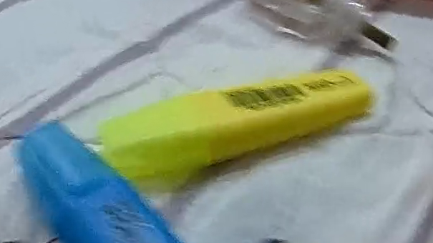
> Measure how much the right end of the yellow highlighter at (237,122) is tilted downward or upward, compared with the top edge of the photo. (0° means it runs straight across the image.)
17° up.
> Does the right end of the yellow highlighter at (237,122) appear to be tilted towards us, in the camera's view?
No.
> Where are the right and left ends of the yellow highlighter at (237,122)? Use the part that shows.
(370,81) and (104,161)
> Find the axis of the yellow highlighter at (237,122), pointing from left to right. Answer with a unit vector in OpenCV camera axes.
x=0.88, y=-0.26, z=0.40
